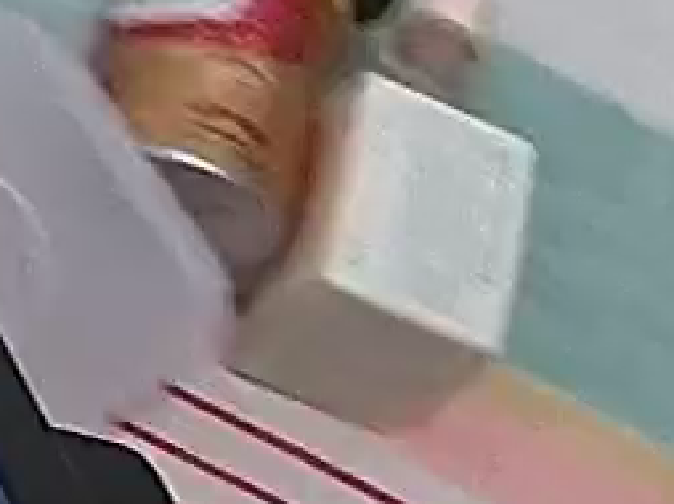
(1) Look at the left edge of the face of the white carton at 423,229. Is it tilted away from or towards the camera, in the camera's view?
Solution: Towards the camera
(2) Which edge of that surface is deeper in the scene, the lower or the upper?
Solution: The upper edge
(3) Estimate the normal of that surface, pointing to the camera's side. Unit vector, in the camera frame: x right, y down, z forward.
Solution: [0.40, -0.38, -0.84]
